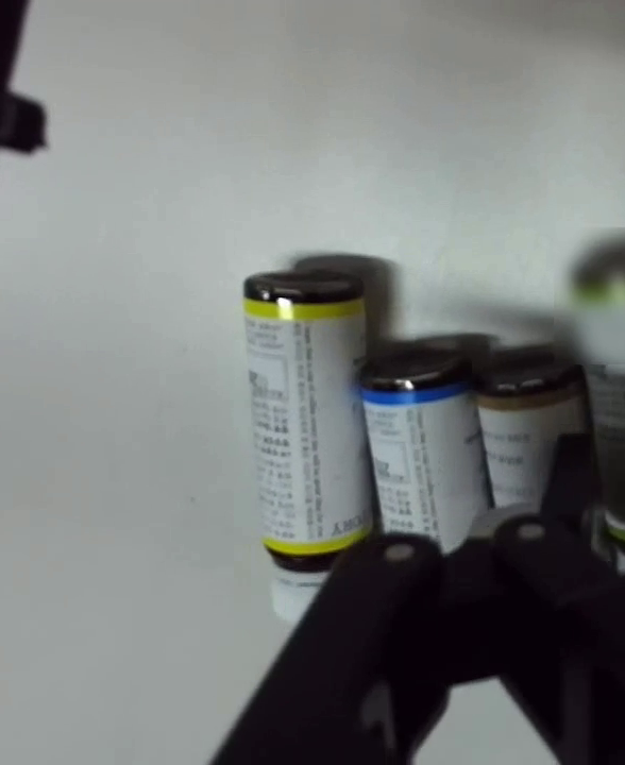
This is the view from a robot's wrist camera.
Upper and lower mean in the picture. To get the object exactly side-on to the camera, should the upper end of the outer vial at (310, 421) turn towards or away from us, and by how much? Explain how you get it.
Ends: upper (298, 271); lower (322, 571)
Axis, lower to upper (right, down, forward): x=-0.07, y=-0.97, z=-0.25
Result: turn it 17 deg away from us

